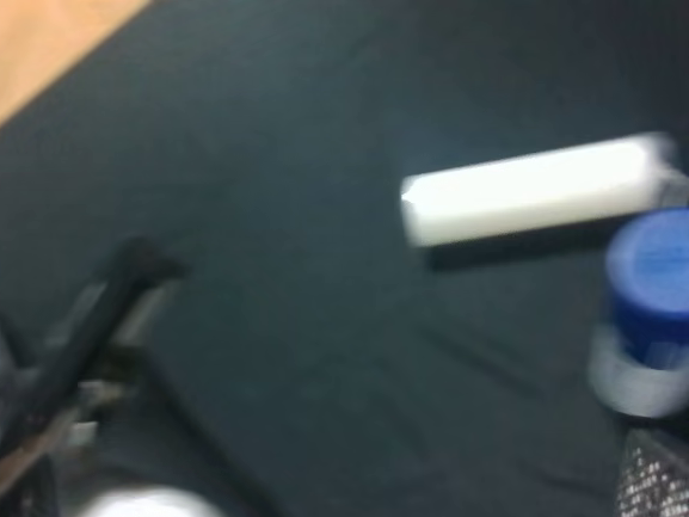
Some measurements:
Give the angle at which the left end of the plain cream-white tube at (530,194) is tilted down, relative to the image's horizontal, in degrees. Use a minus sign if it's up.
11

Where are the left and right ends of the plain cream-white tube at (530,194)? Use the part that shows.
(403,218) and (673,166)

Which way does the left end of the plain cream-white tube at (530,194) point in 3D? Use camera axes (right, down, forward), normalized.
[-0.97, 0.18, 0.14]

